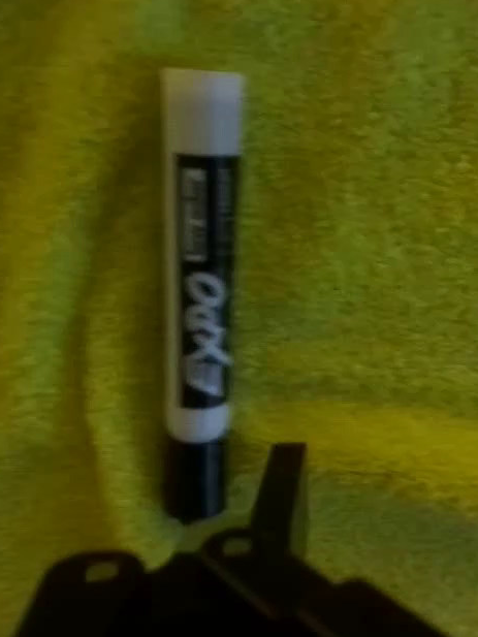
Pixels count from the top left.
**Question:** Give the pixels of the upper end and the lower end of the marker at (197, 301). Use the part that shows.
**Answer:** (196, 69) and (198, 521)

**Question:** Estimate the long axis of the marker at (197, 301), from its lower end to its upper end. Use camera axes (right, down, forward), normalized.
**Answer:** (0.02, -0.94, -0.33)

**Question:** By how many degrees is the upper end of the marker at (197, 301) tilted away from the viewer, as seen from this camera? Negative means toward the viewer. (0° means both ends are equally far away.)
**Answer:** -20

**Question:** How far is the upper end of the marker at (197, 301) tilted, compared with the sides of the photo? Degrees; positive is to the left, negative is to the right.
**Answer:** 0

